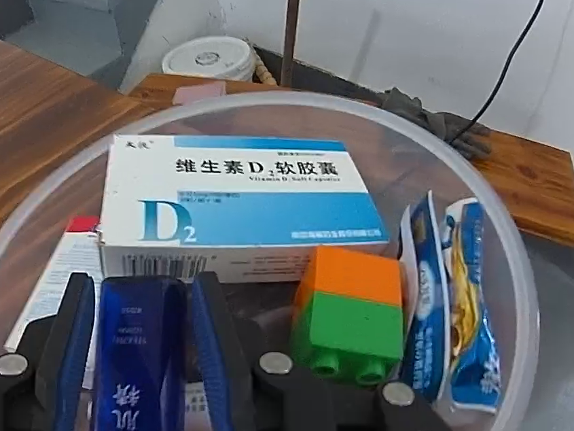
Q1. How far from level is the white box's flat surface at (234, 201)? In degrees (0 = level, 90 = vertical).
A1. 15 deg

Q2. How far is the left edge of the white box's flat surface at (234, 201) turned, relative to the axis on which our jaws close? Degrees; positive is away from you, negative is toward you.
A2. 2

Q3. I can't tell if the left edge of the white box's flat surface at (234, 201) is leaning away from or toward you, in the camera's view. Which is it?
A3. toward

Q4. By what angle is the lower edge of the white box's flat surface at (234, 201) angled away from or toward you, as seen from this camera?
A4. toward by 46 deg

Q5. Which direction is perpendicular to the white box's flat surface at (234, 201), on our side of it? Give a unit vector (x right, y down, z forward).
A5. (0.21, -0.70, -0.69)

